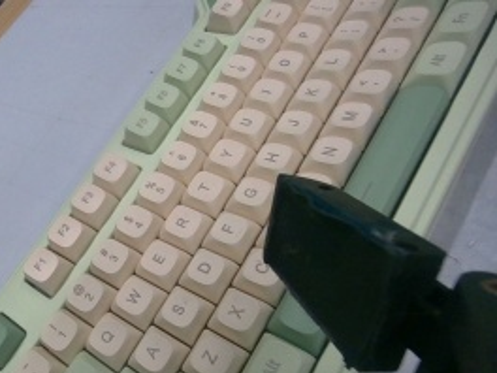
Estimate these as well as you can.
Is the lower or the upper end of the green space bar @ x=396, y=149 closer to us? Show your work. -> Ends: lower x=366, y=207; upper x=430, y=84
Axis, upper to lower (right, down, forward): [-0.43, 0.77, -0.46]
Result: Lower
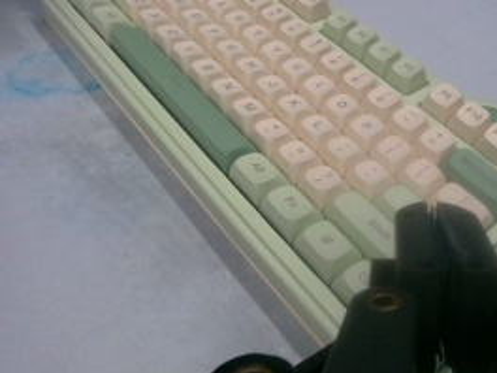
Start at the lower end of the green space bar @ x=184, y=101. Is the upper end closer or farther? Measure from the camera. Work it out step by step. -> Ends: upper x=113, y=26; lower x=242, y=162
Axis, lower to upper (right, down, forward): [-0.51, -0.59, 0.62]
Result: Farther
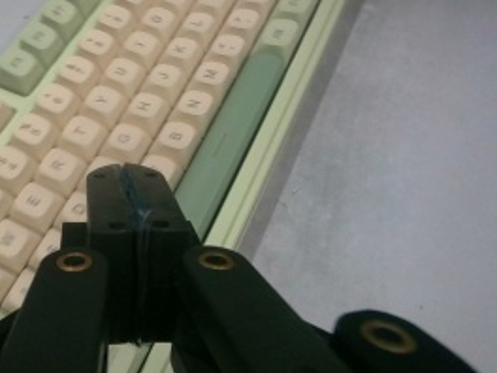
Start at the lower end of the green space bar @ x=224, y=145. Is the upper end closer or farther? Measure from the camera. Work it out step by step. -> Ends: upper x=273, y=53; lower x=182, y=227
Axis, lower to upper (right, down, forward): [0.34, -0.77, 0.54]
Result: Farther
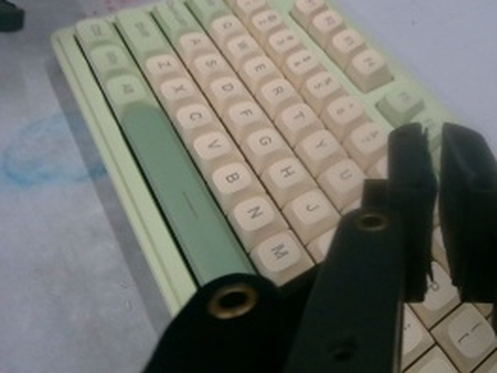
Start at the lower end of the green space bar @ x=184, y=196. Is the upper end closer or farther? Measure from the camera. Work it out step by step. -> Ends: upper x=137, y=103; lower x=229, y=286
Axis, lower to upper (right, down, forward): [-0.42, -0.72, 0.55]
Result: Farther
